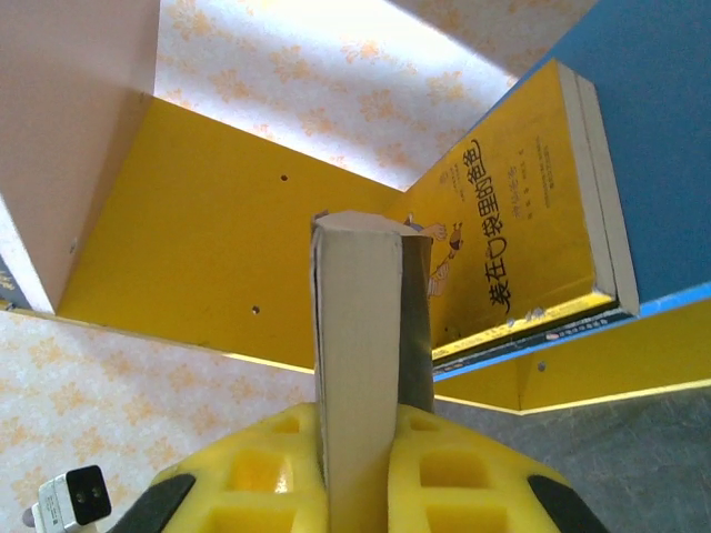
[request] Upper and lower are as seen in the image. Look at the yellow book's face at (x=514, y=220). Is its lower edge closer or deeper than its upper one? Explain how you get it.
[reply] Normal (right, down, forward): [-0.90, -0.25, -0.36]
Result: Closer.
